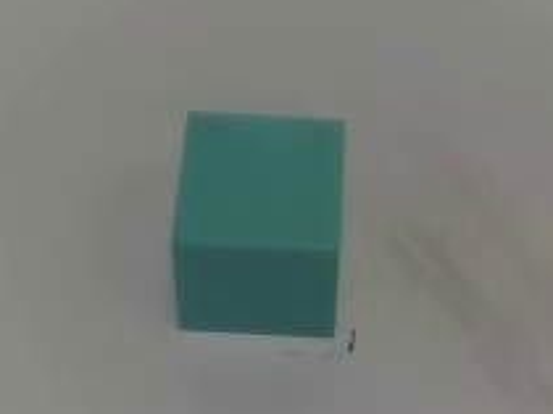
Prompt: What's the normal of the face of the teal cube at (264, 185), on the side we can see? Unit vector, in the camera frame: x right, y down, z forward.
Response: [-0.01, -0.56, -0.83]

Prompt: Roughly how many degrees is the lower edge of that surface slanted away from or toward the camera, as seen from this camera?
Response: Toward by 35°

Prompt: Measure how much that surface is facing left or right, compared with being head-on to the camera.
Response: Left by 1°

